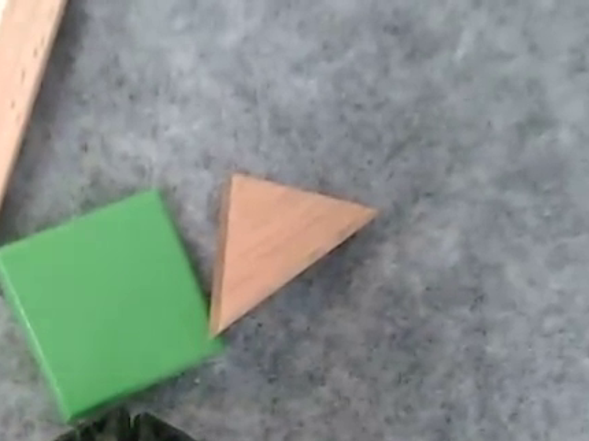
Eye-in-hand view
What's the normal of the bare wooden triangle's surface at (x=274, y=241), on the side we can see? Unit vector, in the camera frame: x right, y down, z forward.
x=0.38, y=-0.17, z=-0.91
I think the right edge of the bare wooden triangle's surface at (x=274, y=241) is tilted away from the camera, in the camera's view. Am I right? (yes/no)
yes
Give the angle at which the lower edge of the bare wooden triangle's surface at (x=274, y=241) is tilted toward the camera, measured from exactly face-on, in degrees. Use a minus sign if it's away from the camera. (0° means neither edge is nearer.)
9
